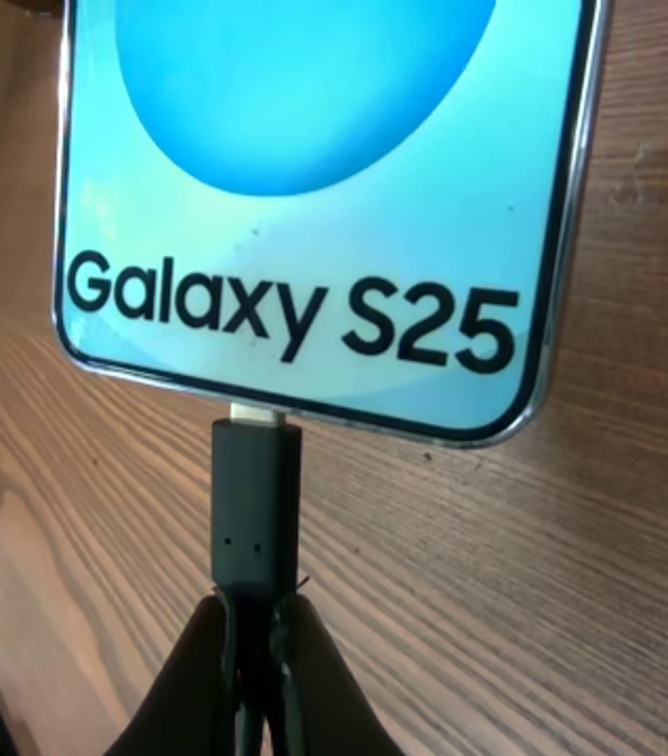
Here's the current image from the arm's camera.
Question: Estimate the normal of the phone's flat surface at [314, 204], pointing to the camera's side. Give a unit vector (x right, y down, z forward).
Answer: x=-0.40, y=0.09, z=-0.91

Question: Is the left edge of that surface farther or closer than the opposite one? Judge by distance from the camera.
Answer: Farther.

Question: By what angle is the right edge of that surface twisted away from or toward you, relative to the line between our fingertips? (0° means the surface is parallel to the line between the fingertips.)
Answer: Toward by 29°.

